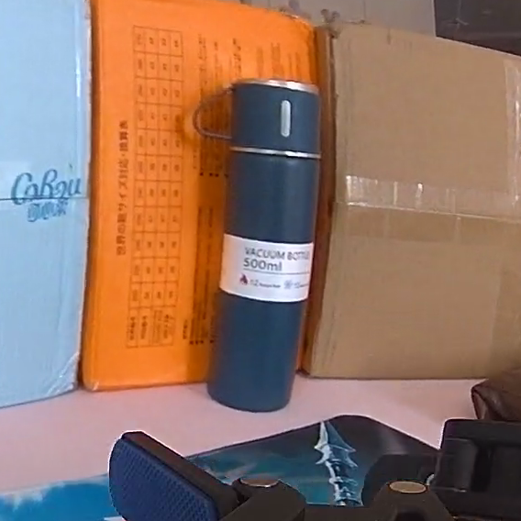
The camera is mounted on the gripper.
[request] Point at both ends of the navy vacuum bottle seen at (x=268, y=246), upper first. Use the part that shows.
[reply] (x=276, y=80) and (x=245, y=411)
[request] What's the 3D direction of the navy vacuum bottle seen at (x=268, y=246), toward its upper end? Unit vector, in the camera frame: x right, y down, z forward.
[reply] x=0.11, y=-0.99, z=-0.08
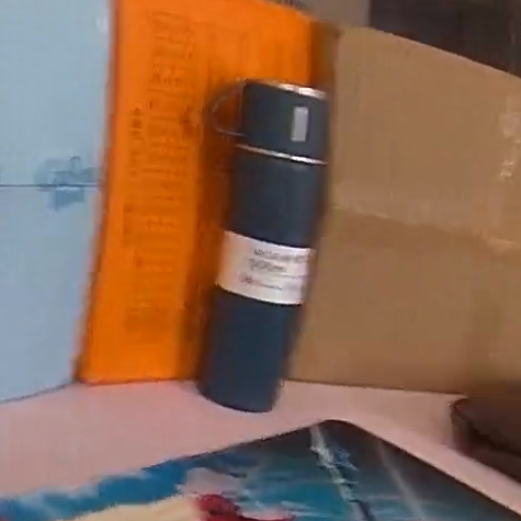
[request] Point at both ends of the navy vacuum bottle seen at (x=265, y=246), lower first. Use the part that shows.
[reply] (x=238, y=409) and (x=279, y=82)
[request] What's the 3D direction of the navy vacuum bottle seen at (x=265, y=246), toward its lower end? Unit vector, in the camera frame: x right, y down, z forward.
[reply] x=-0.16, y=0.97, z=0.17
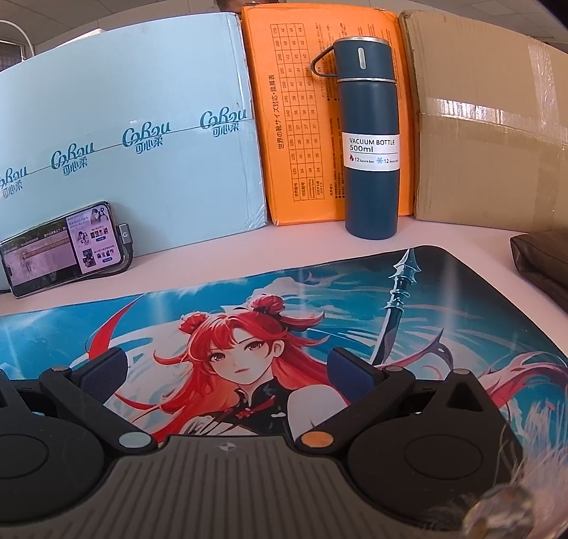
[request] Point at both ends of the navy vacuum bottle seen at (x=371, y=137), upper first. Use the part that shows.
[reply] (x=361, y=36) and (x=370, y=239)
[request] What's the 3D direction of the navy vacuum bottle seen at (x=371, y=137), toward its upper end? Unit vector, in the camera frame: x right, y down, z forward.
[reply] x=-0.05, y=-0.87, z=-0.49
